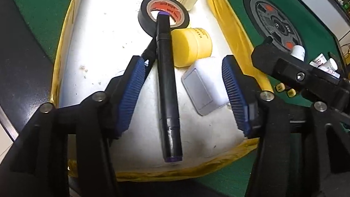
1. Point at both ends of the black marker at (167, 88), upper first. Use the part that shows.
(163, 12) and (173, 162)
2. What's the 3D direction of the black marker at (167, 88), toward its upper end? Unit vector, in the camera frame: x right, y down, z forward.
(-0.08, -0.97, 0.23)
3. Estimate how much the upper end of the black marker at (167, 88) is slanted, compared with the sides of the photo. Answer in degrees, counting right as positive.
-4
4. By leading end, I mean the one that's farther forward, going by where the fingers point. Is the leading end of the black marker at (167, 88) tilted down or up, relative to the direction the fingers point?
up
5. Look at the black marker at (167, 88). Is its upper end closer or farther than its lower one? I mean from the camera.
farther
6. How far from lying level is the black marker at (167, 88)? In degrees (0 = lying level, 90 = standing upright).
7°
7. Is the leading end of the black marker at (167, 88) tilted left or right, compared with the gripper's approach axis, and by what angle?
6° left
